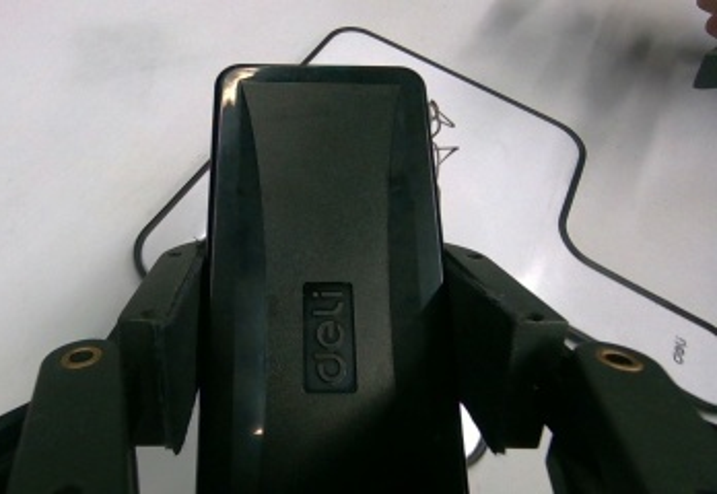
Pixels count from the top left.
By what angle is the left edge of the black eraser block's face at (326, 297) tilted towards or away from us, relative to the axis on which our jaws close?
2 degrees towards.

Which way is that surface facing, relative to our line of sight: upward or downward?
Up.

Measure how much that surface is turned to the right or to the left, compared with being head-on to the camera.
8 degrees right.

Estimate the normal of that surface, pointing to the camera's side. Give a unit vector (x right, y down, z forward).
[0.20, -0.27, -0.94]

